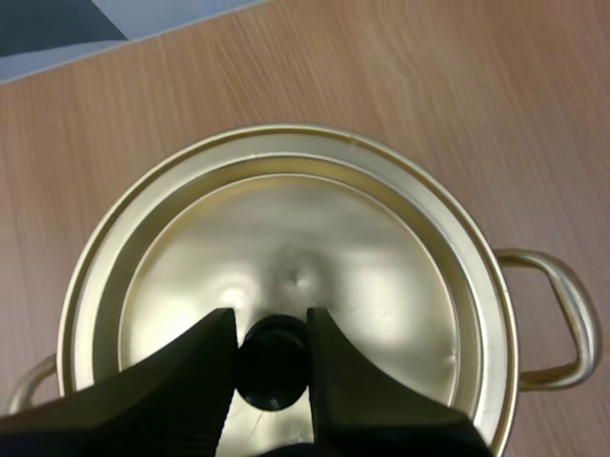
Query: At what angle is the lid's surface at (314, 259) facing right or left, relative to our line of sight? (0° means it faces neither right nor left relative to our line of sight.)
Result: 5° left
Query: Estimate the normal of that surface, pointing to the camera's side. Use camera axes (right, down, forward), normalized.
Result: x=-0.12, y=-0.08, z=-0.99
